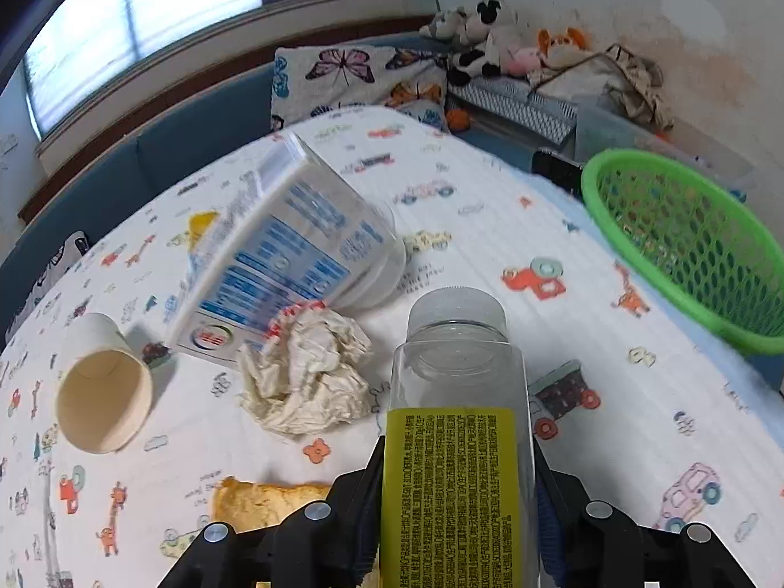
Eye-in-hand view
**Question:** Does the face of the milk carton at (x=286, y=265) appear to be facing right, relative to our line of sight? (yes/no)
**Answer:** yes

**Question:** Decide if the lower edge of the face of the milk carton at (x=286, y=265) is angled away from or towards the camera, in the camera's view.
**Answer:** away

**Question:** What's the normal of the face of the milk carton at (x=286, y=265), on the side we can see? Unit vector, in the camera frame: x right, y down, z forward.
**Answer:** [0.39, 0.61, -0.69]

